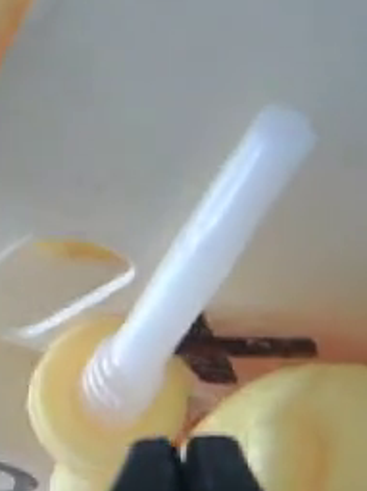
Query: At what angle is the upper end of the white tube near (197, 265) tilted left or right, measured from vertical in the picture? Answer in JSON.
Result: {"direction": "right", "degrees": 33}
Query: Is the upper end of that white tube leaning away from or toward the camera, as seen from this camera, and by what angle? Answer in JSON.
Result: {"direction": "toward", "degrees": 46}
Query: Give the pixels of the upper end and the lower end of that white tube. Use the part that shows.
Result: (296, 111) and (98, 419)
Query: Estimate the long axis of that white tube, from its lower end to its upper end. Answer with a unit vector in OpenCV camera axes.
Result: [0.38, -0.62, -0.69]
